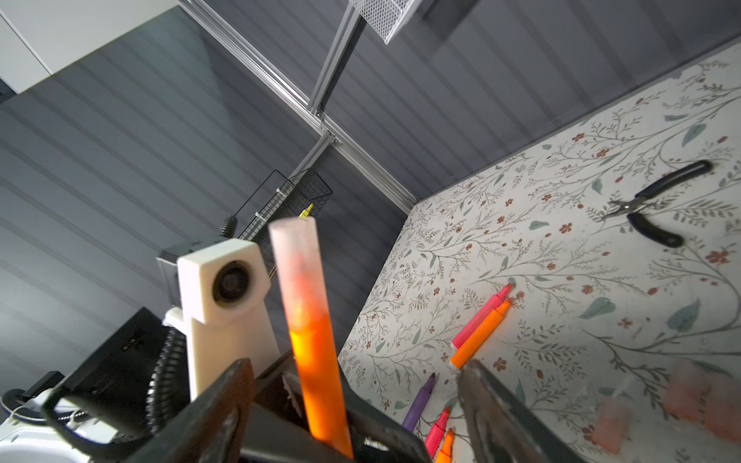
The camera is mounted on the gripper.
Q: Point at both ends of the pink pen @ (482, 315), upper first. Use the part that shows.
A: (511, 284) and (453, 345)
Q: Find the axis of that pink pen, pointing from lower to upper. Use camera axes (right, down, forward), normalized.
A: [0.67, -0.74, -0.09]
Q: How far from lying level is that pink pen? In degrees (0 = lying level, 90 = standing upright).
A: 2°
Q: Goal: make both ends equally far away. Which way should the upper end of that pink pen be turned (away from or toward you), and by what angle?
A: turn it away from me by 1°
